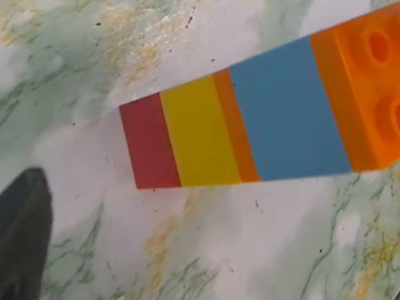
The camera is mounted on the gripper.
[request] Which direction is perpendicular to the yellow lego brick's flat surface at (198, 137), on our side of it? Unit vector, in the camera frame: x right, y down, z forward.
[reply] [-0.82, 0.28, -0.50]
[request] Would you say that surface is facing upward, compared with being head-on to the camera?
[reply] no
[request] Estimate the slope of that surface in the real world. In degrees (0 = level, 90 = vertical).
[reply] 90°
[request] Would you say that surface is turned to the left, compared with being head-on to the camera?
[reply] yes
